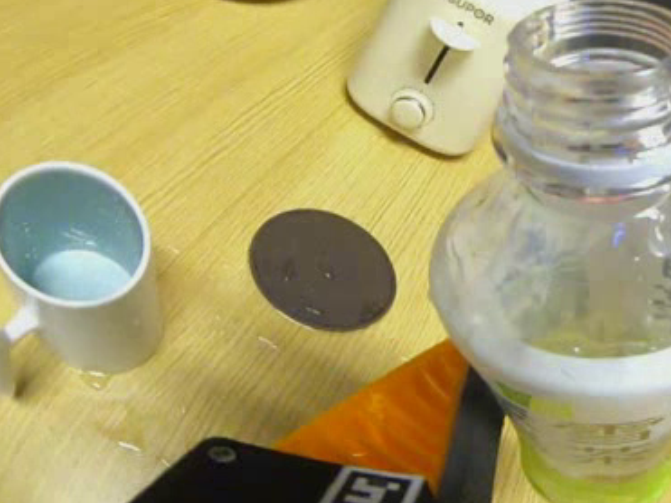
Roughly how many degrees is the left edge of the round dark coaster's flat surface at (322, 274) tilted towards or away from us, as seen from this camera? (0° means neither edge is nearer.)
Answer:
11 degrees towards
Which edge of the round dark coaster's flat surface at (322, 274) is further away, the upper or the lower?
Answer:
upper
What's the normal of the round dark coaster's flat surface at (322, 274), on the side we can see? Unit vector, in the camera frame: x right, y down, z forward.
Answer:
(0.19, -0.49, -0.85)
